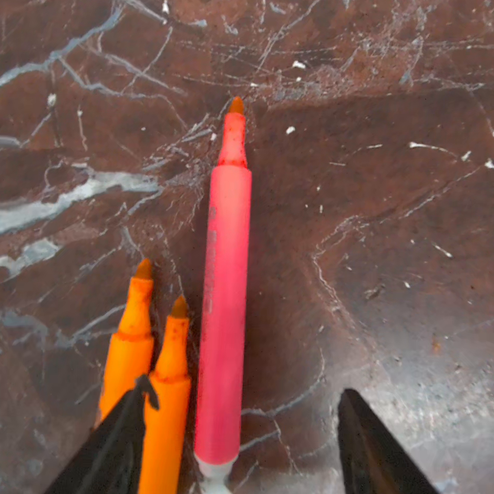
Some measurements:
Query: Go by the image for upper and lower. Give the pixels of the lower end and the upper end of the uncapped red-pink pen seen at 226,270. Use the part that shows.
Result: 216,471 and 235,97
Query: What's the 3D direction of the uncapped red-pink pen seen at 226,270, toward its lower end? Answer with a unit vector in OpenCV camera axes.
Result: (-0.05, 1.00, -0.01)
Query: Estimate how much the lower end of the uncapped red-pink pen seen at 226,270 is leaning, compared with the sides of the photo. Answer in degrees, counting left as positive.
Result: 3
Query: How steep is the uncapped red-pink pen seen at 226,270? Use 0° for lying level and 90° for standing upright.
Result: 0 degrees.
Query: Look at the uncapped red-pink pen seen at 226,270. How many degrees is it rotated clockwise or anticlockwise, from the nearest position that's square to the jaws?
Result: 4 degrees clockwise.
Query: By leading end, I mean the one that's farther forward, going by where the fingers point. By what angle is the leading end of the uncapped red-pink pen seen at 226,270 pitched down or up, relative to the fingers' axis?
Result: 57 degrees up.
